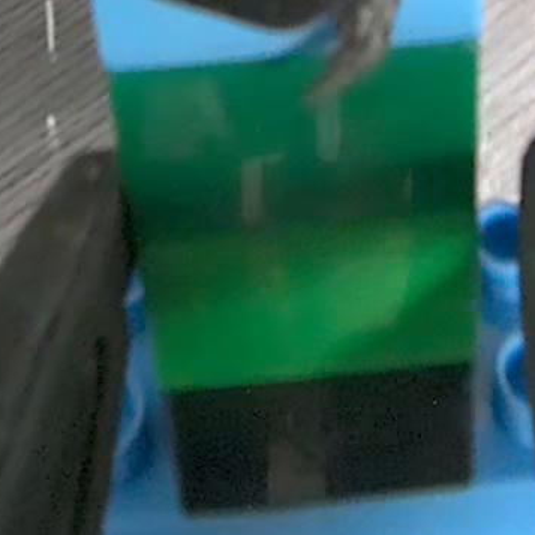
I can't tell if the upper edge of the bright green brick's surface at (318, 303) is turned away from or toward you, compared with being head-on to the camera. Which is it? toward me
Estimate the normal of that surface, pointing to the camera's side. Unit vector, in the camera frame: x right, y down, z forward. x=0.00, y=0.73, z=-0.69
